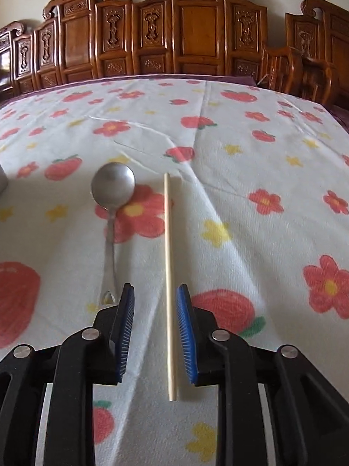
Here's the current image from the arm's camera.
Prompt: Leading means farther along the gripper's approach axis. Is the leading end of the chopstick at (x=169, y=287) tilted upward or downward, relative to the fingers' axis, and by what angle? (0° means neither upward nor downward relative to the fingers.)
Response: 39 degrees upward

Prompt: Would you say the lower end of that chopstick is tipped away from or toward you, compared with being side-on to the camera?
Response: Toward me

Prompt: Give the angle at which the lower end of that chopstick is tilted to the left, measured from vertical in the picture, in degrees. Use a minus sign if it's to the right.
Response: -1

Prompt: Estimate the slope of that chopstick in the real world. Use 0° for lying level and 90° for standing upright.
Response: 1 degree

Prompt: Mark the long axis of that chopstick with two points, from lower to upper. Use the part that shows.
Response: (x=171, y=401) and (x=165, y=173)

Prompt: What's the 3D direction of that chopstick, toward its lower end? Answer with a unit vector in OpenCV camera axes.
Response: [0.04, 0.80, -0.60]

